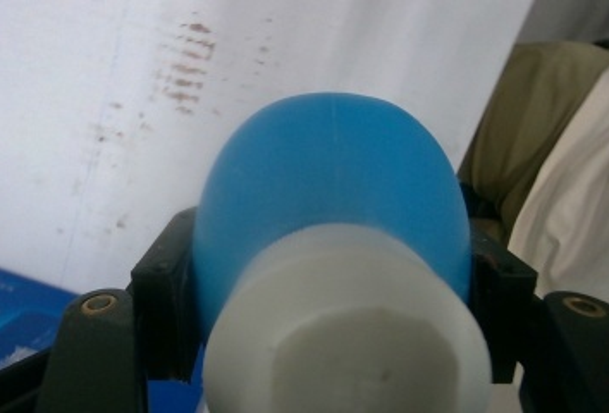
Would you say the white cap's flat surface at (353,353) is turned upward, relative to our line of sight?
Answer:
Nope.
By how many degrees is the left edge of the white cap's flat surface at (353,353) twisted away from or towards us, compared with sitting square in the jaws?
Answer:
0°.
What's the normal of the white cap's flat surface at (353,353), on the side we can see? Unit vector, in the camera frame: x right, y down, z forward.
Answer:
x=0.07, y=0.11, z=-0.99
